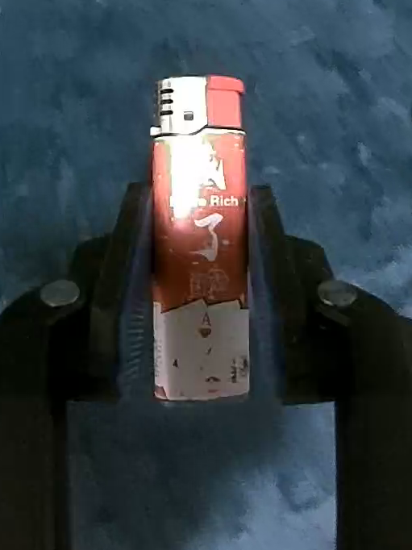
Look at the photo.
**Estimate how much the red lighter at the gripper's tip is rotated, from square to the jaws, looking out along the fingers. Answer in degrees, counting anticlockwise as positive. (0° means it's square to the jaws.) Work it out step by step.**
Ends: upper [200, 75]; lower [202, 402]
Axis, lower to upper (right, down, forward): [-0.01, -0.99, -0.12]
Fingers: [-0.01, -0.62, 0.79]
Result: 0

